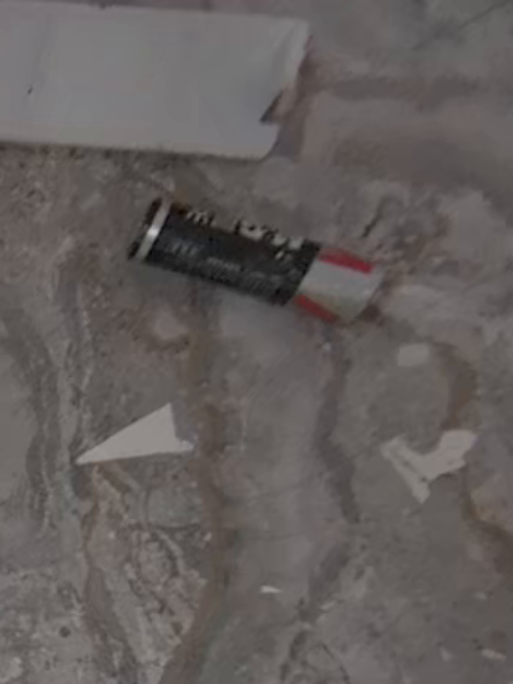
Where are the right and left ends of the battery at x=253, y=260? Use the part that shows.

x=374, y=296 and x=141, y=226

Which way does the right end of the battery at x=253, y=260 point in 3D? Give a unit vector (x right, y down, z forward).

[0.89, 0.42, 0.15]

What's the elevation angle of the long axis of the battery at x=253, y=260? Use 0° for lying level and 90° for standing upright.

0 degrees

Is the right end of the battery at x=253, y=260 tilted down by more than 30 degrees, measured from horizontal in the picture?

no

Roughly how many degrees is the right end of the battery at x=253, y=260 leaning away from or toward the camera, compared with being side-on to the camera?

away by 7 degrees

